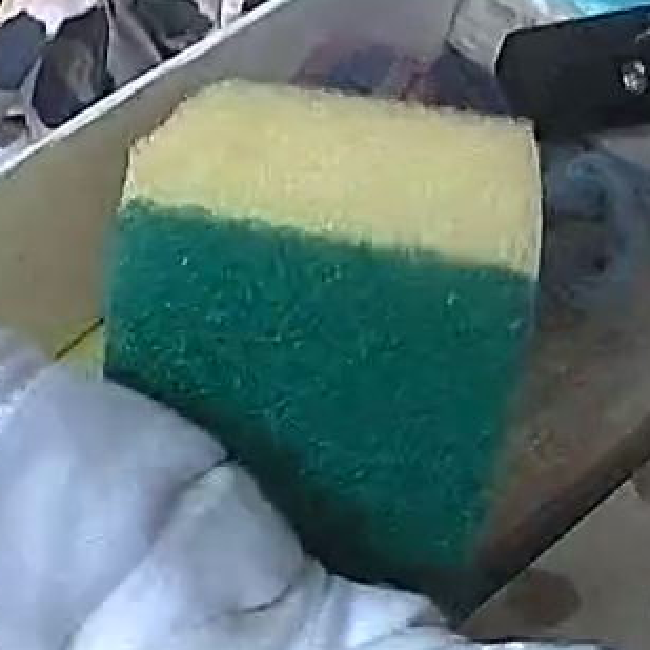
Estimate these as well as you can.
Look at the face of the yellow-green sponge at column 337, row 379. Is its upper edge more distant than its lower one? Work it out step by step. Normal (right, down, forward): (-0.01, 0.43, -0.90)
Result: no
